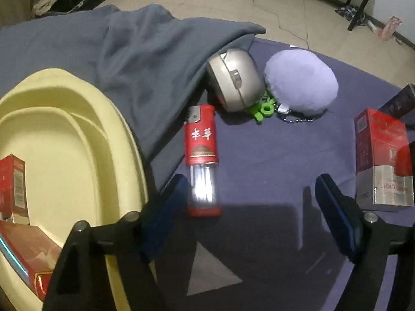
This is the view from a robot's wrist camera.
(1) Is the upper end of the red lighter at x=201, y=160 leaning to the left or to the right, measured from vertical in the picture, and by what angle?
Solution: 2° to the left
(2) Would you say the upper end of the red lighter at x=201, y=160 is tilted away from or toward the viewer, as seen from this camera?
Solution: away from the viewer
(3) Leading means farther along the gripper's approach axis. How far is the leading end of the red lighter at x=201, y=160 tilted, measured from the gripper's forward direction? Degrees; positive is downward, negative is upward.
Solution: -55
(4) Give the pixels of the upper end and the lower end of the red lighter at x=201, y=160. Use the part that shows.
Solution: x=200, y=104 and x=204, y=216
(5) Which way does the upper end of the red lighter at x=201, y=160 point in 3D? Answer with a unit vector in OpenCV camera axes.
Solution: [-0.04, -0.98, 0.22]
